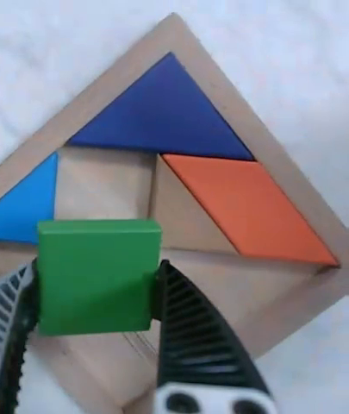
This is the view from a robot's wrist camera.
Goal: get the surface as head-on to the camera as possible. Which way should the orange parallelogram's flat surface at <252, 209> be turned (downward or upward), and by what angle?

turn it 10 deg upward

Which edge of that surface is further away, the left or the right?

the right edge

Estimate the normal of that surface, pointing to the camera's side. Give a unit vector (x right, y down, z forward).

(0.17, 0.16, -0.97)

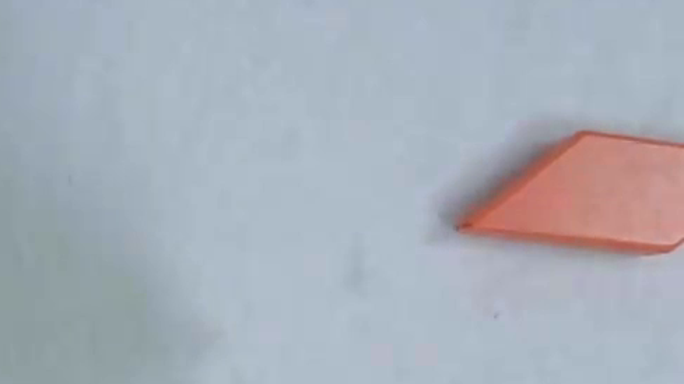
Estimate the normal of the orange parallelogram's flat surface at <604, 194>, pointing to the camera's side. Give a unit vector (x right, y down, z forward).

(0.18, -0.12, -0.98)

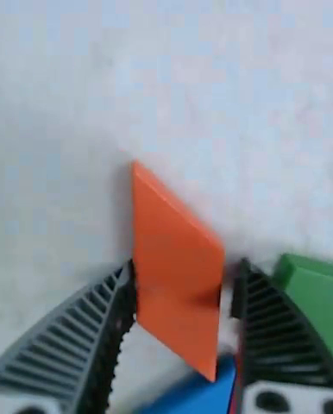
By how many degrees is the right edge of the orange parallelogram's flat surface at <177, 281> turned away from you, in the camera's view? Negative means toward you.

-4

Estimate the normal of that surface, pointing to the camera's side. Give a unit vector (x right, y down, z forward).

(-0.08, 0.38, -0.92)

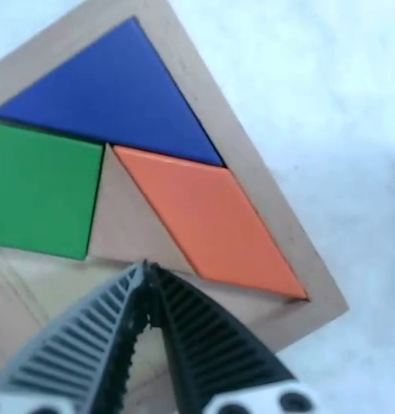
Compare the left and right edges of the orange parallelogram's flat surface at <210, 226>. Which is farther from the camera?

the right edge

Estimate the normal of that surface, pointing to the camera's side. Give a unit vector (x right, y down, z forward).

(0.13, 0.20, -0.97)

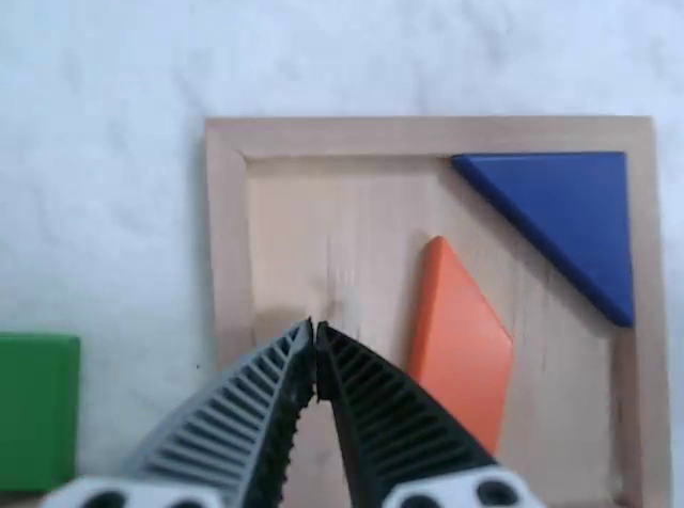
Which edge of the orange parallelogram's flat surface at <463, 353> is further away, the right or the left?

the right edge

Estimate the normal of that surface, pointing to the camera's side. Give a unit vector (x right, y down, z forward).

(0.16, 0.00, -0.99)

